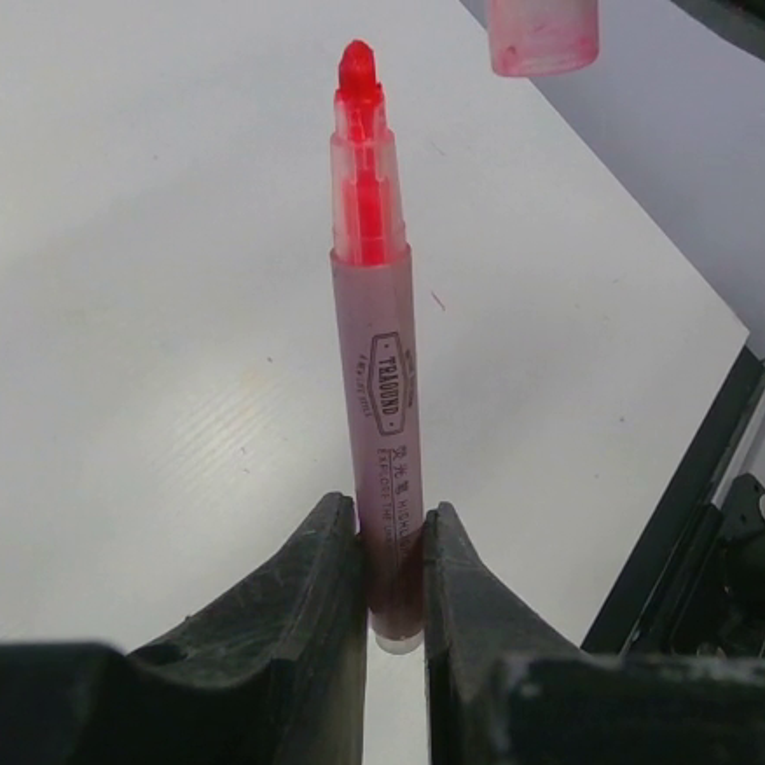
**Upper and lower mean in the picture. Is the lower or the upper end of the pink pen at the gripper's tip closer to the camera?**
upper

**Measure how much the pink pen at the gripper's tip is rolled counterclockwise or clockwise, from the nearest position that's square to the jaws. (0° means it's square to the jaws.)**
counterclockwise by 2 deg

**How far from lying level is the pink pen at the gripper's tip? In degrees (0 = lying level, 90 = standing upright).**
46 deg

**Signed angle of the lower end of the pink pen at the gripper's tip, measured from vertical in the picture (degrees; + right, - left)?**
4

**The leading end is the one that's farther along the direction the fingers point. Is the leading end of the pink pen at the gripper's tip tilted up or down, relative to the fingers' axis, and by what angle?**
up by 70 deg

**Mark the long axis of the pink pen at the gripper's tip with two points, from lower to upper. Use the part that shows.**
x=401, y=652 and x=357, y=40

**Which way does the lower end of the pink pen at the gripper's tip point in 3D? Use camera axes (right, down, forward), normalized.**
x=0.06, y=0.89, z=0.46

